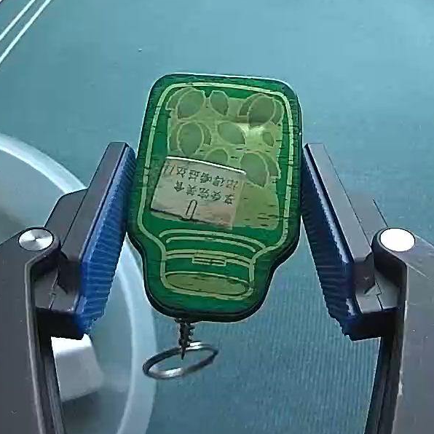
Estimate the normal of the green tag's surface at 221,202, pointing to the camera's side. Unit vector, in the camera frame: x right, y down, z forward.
(0.00, -0.22, -0.98)

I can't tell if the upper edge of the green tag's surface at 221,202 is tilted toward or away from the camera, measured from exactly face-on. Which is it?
away from the camera

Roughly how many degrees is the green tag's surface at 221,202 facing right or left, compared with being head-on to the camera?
0 degrees

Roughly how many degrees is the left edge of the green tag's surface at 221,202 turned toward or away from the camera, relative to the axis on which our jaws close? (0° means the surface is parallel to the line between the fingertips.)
2 degrees away from the camera

